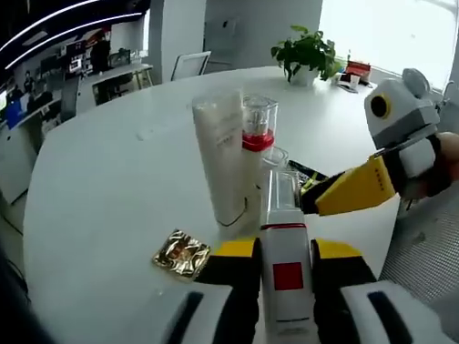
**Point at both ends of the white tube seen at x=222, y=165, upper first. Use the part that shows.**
x=217, y=91 and x=234, y=237

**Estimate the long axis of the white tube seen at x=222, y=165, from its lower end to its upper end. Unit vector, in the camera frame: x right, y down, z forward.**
(-0.08, -0.80, -0.59)

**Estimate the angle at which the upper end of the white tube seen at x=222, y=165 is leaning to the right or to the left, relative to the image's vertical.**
Left by 7 degrees.

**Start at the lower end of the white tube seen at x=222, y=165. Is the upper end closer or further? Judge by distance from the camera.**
Closer.

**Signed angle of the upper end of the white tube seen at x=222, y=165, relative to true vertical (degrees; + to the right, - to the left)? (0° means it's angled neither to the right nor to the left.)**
-1

